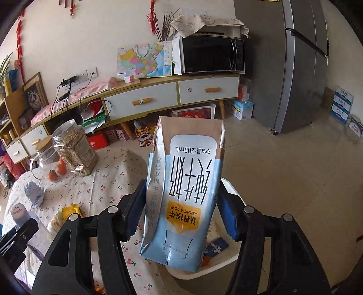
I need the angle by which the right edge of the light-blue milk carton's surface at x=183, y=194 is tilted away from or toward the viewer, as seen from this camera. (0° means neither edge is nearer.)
toward by 11 degrees
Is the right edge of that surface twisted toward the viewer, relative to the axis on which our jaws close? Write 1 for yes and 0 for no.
1
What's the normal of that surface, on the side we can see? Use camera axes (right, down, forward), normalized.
[-0.21, -0.25, -0.95]
